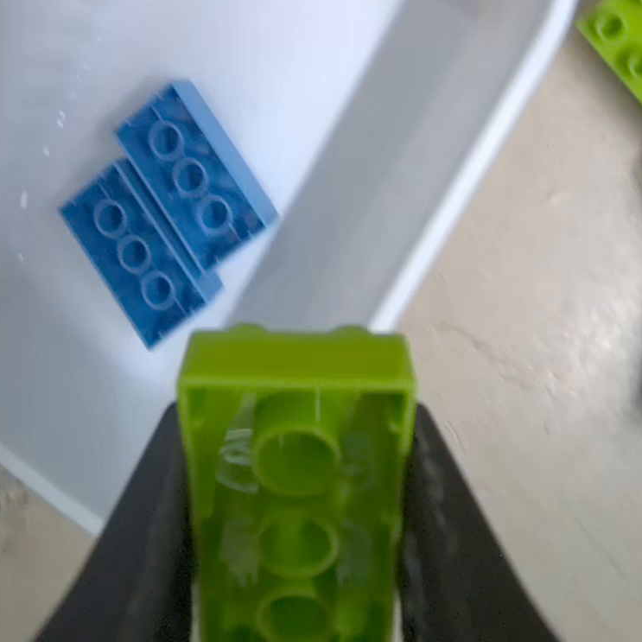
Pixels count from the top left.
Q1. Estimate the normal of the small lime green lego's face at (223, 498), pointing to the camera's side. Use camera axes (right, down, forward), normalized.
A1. [0.01, 0.50, -0.86]

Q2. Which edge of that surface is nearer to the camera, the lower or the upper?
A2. Upper

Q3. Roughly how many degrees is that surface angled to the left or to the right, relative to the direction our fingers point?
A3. 1 degree left

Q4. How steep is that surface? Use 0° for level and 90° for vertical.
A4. 12 degrees

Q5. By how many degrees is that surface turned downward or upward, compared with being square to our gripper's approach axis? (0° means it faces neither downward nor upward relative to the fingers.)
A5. 15 degrees up

